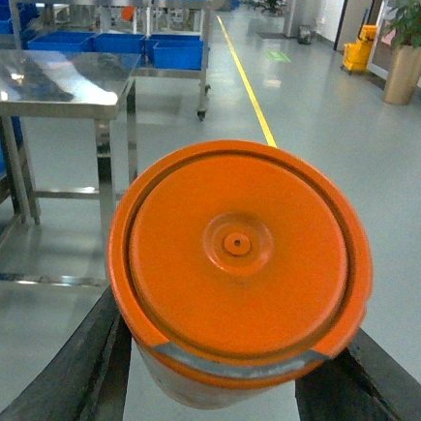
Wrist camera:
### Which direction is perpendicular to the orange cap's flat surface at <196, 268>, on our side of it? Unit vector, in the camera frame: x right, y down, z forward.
(0.10, -0.26, -0.96)

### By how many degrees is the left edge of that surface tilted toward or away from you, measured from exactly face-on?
4° toward

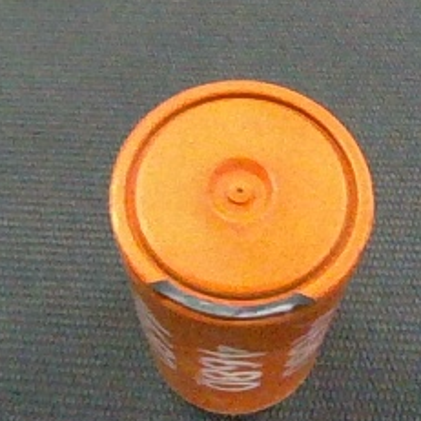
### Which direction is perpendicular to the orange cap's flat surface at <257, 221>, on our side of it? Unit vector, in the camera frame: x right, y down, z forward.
(0.00, -0.46, -0.89)

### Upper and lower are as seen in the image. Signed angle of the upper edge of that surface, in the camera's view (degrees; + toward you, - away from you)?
-27

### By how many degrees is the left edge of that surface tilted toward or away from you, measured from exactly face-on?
3° toward

